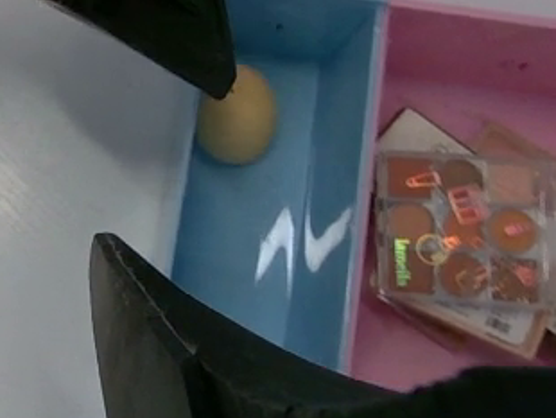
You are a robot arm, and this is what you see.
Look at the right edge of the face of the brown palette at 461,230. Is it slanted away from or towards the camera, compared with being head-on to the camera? Away.
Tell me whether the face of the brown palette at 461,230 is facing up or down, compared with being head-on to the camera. Up.
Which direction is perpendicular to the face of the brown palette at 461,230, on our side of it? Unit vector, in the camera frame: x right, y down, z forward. x=0.24, y=-0.17, z=-0.96
